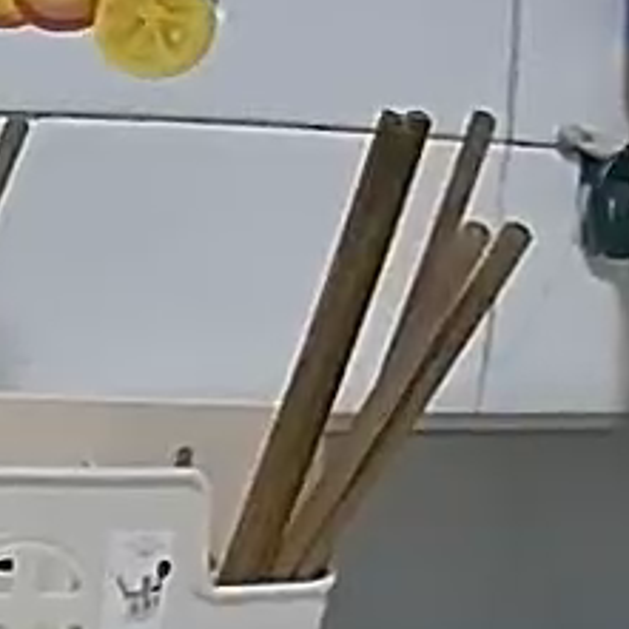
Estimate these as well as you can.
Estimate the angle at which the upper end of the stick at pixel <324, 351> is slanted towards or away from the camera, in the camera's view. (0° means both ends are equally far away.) 20 degrees towards
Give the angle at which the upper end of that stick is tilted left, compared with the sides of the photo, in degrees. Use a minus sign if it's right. -20
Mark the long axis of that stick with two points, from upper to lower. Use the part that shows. <407, 111> and <234, 588>
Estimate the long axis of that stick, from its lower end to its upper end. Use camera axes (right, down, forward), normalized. (0.33, -0.89, -0.32)
